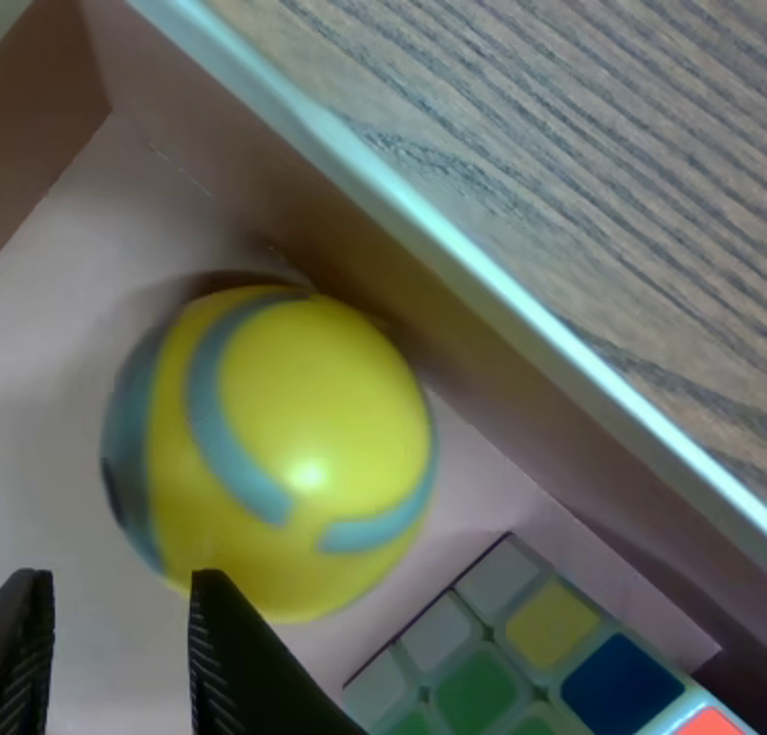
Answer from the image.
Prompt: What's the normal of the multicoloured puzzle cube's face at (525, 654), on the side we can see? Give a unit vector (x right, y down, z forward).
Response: (-0.62, -0.69, -0.36)

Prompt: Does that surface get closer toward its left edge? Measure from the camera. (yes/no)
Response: No.

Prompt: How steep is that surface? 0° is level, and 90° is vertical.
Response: 89 deg.

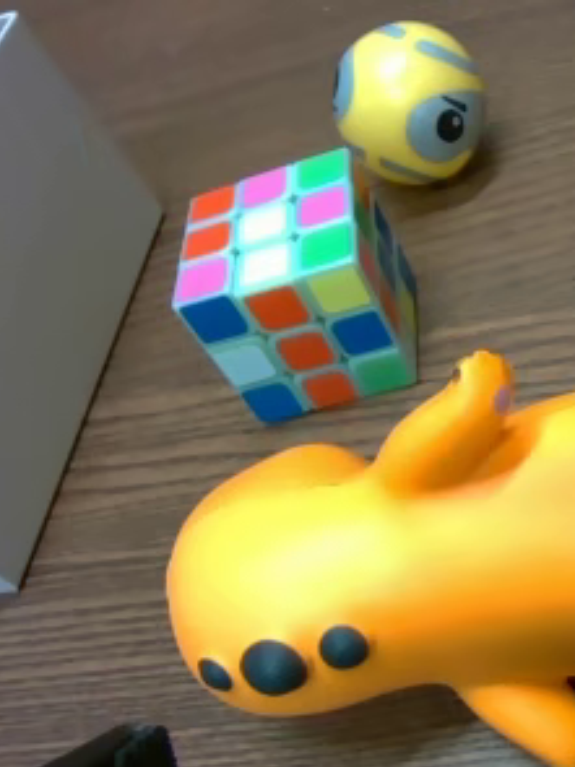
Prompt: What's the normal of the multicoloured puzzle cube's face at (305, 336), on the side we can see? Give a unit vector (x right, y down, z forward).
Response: (-0.04, 0.73, -0.69)

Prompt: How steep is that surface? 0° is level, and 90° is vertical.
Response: 90 deg.

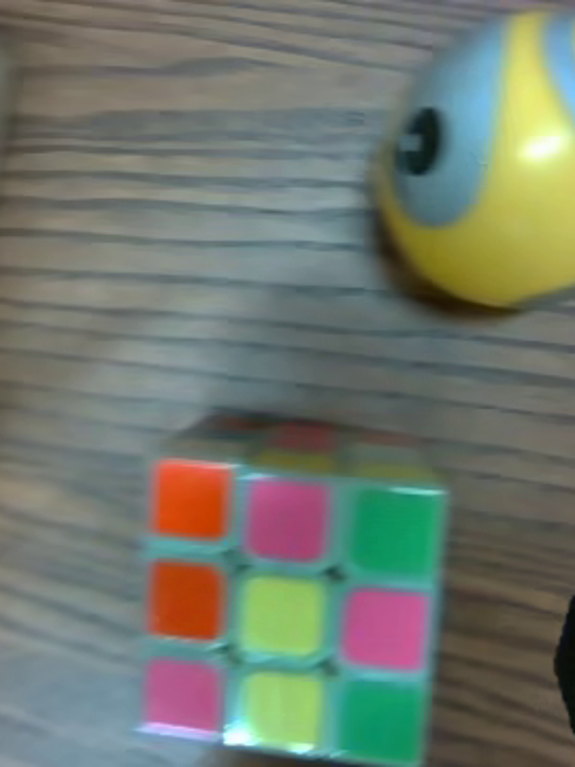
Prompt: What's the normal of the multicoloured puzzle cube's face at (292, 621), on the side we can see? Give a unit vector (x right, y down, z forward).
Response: (-0.03, 0.10, -0.99)

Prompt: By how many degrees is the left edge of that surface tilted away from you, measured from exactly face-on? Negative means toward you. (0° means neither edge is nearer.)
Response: 2

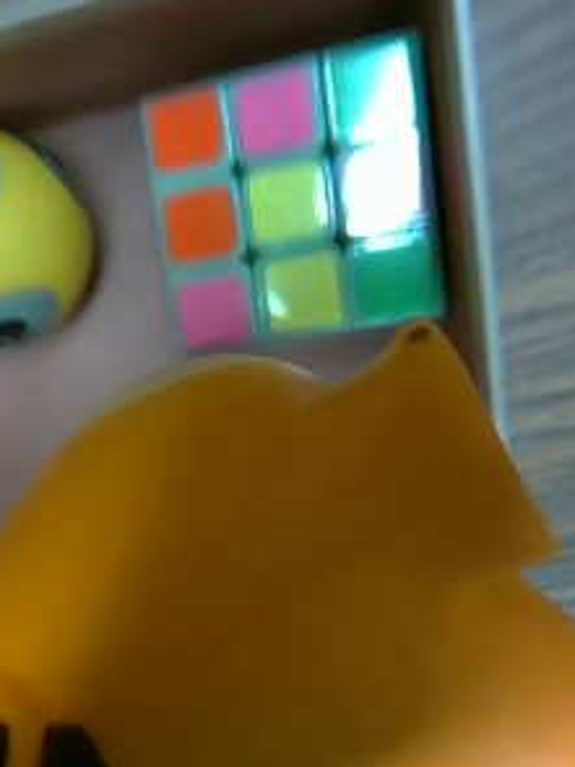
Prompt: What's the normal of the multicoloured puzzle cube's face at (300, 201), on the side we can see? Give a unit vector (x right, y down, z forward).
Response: (-0.07, 0.11, -0.99)

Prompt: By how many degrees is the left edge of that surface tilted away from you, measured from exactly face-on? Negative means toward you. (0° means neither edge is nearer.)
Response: 4

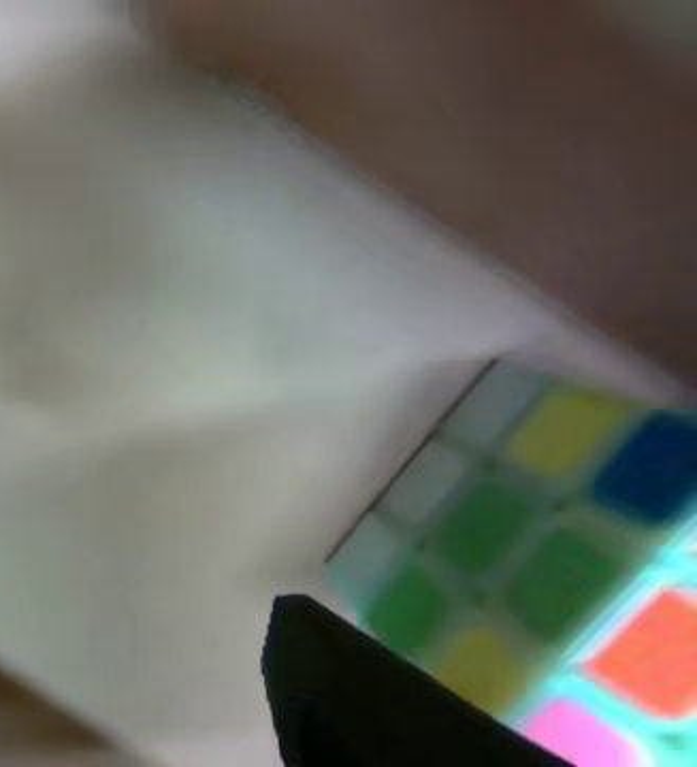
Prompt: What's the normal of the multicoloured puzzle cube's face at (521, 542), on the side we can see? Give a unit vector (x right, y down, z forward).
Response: (-0.78, -0.46, -0.42)

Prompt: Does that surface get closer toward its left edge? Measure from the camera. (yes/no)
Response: No.

